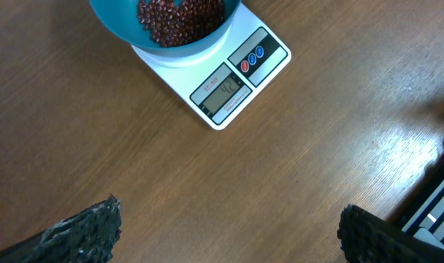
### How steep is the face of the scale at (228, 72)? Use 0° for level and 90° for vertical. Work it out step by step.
Normal (right, down, forward): [0.05, -0.03, -1.00]
Up: [-0.03, -0.11, -0.99]
Result: 6°.

